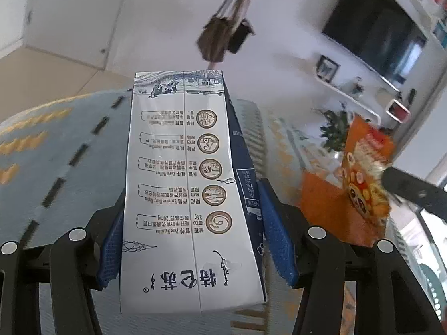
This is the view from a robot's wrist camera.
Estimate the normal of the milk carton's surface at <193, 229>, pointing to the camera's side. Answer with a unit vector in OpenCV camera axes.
x=0.20, y=-0.47, z=-0.86
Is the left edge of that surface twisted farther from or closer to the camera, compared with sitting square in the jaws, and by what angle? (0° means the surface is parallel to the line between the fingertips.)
Closer to the camera by 6°.
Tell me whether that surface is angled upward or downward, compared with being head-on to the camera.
Upward.
